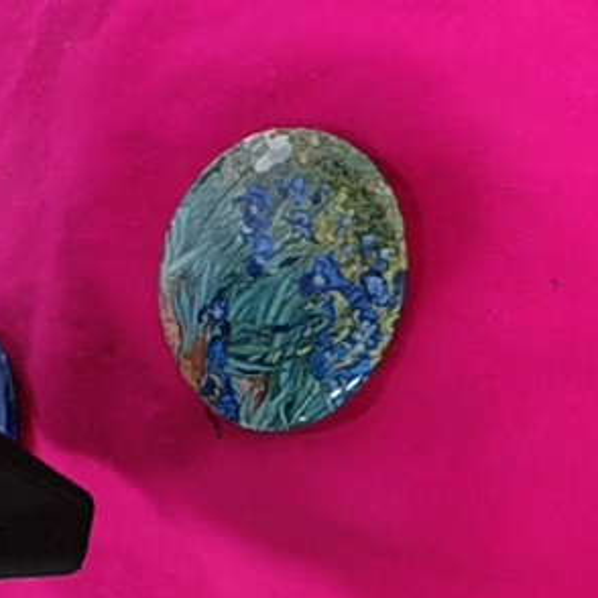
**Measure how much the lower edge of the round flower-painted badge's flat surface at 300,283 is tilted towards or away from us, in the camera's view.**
7° towards

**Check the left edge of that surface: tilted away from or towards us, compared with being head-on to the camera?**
away

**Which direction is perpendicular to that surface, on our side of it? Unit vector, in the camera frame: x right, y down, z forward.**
(-0.47, -0.09, -0.88)

